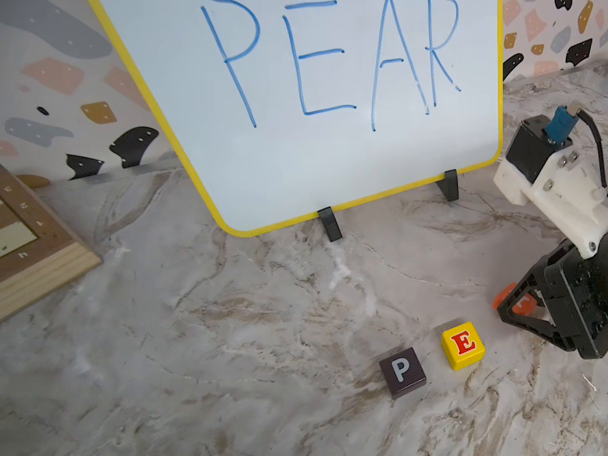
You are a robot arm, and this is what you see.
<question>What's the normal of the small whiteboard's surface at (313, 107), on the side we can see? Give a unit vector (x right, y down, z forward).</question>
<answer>[0.12, 0.37, -0.92]</answer>
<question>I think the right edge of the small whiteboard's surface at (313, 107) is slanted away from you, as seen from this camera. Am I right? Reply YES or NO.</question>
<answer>YES</answer>
